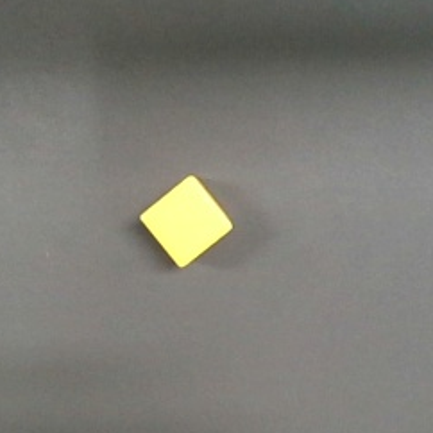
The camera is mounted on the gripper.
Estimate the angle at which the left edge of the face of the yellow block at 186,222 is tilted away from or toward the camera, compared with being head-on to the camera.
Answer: 0°.
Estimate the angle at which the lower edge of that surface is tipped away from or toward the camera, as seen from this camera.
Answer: Away by 1°.
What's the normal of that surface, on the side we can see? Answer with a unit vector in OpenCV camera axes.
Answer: (0.05, 0.01, -1.00)
